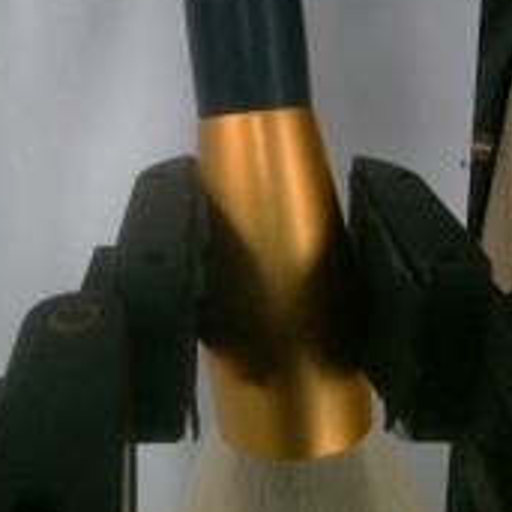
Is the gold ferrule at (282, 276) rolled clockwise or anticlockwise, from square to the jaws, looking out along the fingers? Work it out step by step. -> Ends: upper (260, 109); lower (306, 457)
Axis, lower to upper (right, down, forward): [-0.13, -0.95, -0.29]
Fingers: [-0.06, -0.42, 0.91]
Result: anticlockwise
